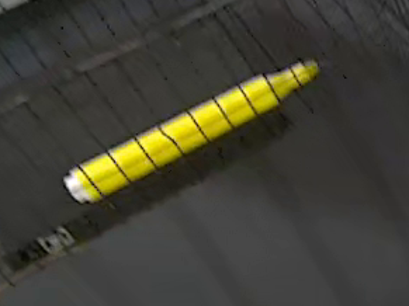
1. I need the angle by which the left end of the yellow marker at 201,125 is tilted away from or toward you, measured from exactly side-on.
Toward by 1 deg
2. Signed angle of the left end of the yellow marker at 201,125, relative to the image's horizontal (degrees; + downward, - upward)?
27
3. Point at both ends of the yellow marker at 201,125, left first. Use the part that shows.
68,192 and 319,65
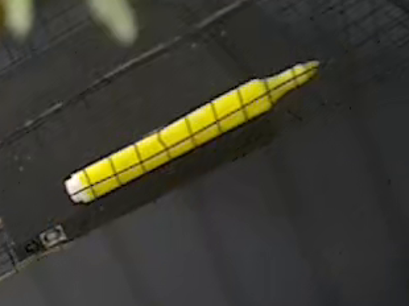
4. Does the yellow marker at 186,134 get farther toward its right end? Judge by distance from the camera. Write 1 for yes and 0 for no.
1
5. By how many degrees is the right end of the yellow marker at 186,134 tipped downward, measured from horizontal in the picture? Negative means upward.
-28
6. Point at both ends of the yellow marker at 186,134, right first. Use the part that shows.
319,64 and 67,195
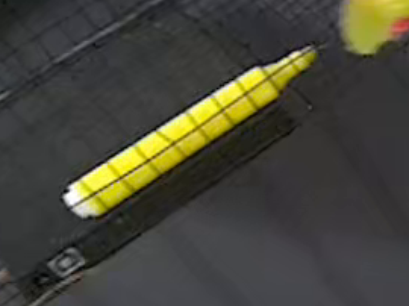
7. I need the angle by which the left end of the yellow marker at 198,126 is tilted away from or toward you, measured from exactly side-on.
Toward by 4 deg
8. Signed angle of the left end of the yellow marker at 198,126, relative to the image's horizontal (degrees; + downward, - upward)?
33
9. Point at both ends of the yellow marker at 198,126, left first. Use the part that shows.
71,210 and 315,49
